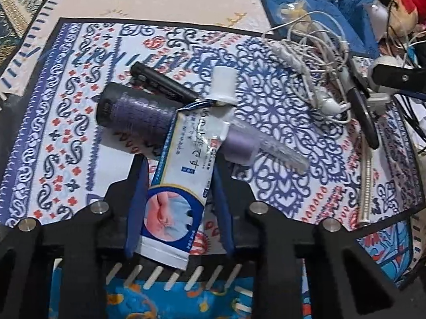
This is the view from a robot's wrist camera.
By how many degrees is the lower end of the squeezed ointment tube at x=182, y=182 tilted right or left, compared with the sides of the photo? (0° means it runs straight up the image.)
14 deg left

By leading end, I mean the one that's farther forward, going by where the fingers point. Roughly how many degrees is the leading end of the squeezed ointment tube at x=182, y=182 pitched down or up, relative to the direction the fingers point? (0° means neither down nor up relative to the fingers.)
55 deg up

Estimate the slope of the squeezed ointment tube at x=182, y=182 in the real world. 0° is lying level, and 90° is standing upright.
14 deg

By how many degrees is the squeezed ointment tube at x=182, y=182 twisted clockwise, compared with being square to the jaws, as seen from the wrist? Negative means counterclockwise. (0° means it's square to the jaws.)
17

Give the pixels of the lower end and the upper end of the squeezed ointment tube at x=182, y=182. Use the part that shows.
x=161, y=263 and x=202, y=99

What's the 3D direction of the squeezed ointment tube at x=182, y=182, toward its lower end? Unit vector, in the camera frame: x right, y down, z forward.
x=-0.21, y=0.97, z=-0.14

